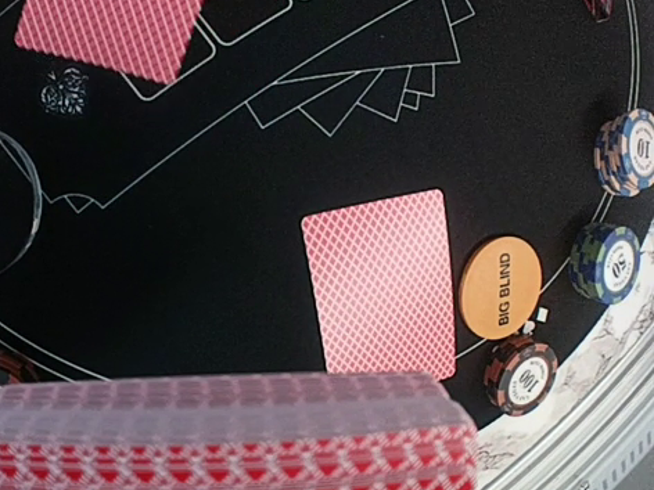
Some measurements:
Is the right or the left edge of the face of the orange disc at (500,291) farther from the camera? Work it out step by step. Normal (right, down, forward): (0.28, 0.17, -0.94)
Result: the right edge
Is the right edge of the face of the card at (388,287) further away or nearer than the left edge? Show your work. Normal (right, down, forward): (0.30, 0.17, -0.94)
Result: further away
